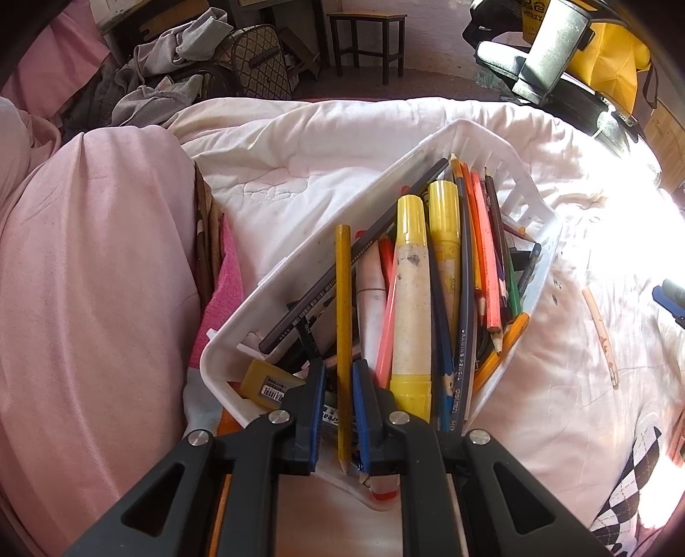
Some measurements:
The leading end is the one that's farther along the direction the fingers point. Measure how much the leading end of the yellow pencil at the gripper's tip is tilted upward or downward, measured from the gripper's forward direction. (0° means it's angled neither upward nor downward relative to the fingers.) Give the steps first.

Ends: upper (343, 225); lower (344, 473)
Axis, lower to upper (right, down, forward): [-0.01, -0.98, 0.18]
Fingers: [-0.03, -0.20, 0.98]
Result: Upward by 68 degrees

